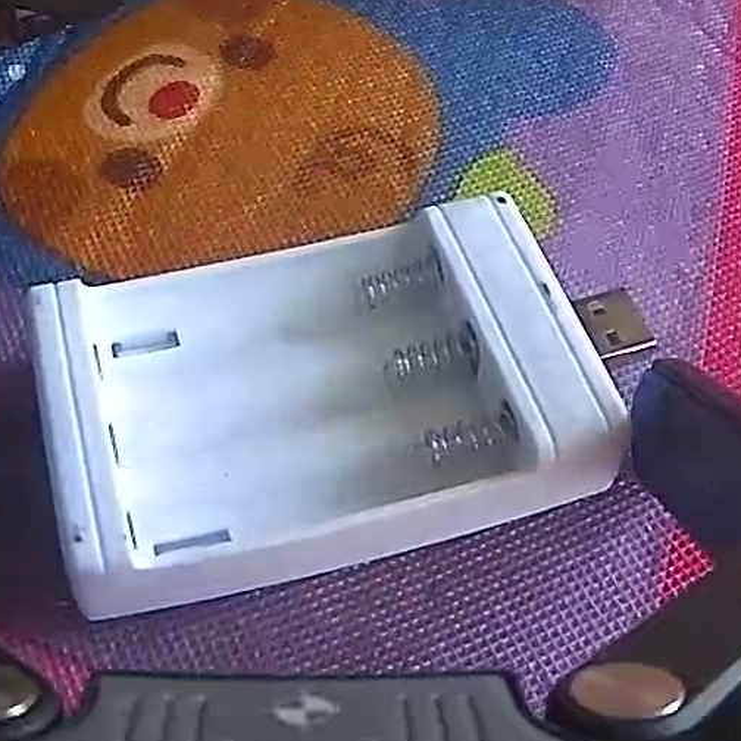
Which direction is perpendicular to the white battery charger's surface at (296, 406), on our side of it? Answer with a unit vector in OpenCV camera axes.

[0.04, -0.50, -0.86]

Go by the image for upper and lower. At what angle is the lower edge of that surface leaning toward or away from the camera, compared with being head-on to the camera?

Toward the camera by 28 deg.

